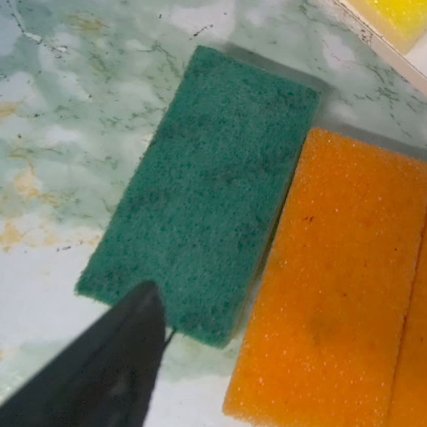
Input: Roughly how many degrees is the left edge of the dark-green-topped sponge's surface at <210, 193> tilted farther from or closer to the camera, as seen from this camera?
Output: farther by 12 degrees
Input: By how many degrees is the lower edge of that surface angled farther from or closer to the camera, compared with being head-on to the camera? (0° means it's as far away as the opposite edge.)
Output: closer by 7 degrees
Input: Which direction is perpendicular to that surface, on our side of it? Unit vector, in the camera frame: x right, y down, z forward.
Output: (-0.20, -0.07, -0.98)
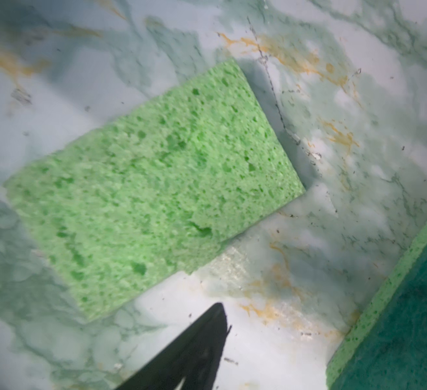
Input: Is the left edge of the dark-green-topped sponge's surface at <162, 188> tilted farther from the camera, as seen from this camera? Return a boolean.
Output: true
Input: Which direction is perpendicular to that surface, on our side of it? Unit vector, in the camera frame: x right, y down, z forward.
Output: (-0.38, 0.08, -0.92)
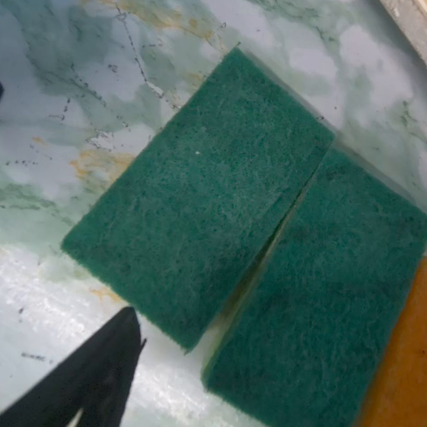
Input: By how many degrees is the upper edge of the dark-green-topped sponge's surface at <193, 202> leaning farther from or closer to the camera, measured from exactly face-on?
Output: farther by 2 degrees
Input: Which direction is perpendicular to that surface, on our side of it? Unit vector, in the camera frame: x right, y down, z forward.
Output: (-0.02, -0.01, -1.00)
